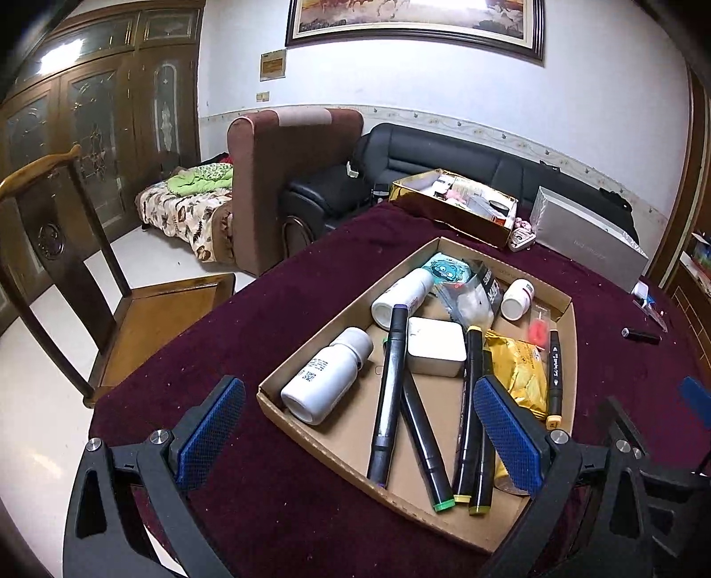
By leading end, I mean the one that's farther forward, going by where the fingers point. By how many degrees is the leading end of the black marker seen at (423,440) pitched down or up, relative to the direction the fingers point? up by 29°
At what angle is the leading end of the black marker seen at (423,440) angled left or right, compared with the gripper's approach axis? left by 12°
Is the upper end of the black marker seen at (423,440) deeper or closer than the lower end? deeper
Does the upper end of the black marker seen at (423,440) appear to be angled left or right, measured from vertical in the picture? left
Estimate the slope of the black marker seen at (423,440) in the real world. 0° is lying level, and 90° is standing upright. 2°
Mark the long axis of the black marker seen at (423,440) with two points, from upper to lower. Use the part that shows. (401,370) and (445,509)
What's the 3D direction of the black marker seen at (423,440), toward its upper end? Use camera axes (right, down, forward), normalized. [-0.18, -0.66, 0.73]
